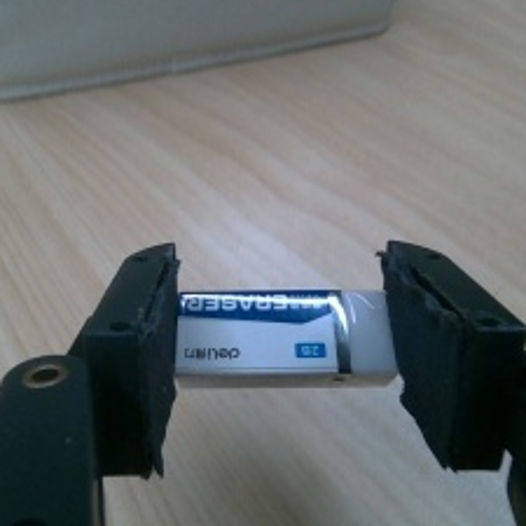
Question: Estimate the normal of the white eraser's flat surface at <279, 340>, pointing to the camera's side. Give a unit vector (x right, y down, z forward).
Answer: [0.04, -0.47, -0.88]

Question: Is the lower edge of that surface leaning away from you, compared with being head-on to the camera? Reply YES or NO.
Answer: NO

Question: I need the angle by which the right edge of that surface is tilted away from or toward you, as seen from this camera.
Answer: Away from me by 4 degrees.

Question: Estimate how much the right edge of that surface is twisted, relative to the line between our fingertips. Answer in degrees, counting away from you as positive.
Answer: 0

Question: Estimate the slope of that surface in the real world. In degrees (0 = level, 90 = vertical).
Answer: 7 degrees.

